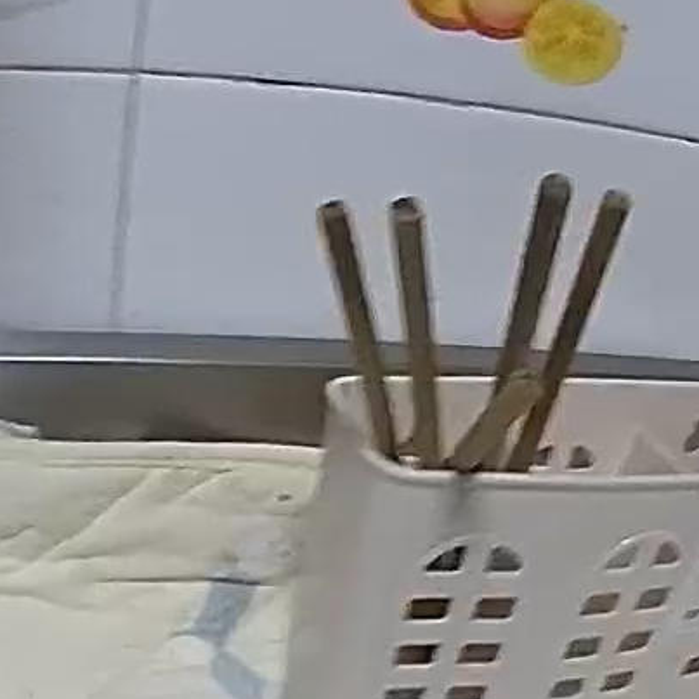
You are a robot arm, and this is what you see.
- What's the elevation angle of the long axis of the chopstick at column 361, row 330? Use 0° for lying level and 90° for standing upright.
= 59 deg
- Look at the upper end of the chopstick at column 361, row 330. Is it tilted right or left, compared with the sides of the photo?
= left
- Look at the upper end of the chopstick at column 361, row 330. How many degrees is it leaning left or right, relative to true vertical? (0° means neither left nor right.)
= left by 17 deg
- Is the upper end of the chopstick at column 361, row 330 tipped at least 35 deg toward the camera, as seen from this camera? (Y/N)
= Y
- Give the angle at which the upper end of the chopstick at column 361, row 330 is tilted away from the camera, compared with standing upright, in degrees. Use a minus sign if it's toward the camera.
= -27
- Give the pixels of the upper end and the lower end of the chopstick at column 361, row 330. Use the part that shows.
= column 331, row 201 and column 391, row 459
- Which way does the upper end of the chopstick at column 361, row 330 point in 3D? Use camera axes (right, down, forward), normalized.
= [-0.16, -0.66, -0.73]
